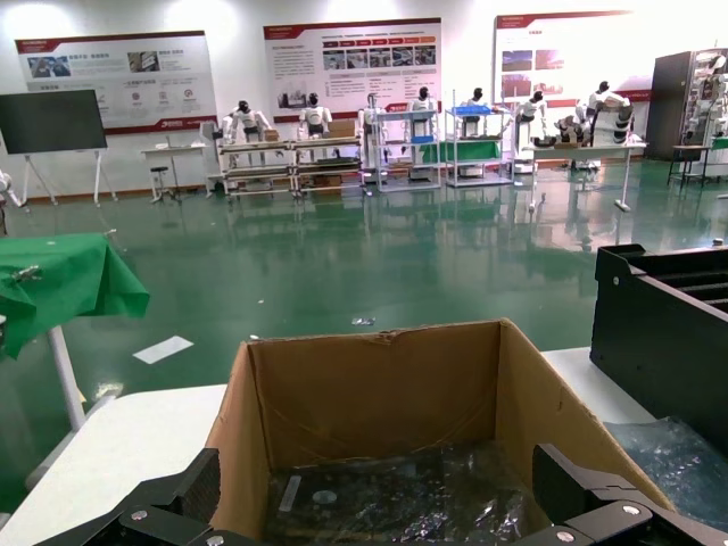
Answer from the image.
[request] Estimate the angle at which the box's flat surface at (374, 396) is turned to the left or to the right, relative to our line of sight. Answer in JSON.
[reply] {"direction": "right", "degrees": 6}
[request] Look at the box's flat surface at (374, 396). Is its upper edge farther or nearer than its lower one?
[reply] nearer
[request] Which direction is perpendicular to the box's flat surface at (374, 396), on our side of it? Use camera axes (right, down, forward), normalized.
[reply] x=0.06, y=0.34, z=-0.94
